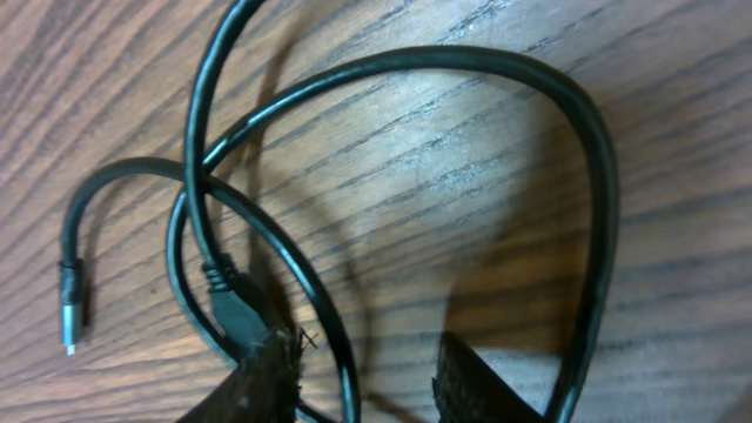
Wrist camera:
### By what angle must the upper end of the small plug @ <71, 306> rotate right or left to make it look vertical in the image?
turn it 1° right

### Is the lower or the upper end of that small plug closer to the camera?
upper

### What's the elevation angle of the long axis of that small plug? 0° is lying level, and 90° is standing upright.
2°

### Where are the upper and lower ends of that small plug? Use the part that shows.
<71, 260> and <71, 354>

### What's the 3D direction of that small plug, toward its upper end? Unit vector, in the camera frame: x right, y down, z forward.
[0.22, -0.93, -0.29]

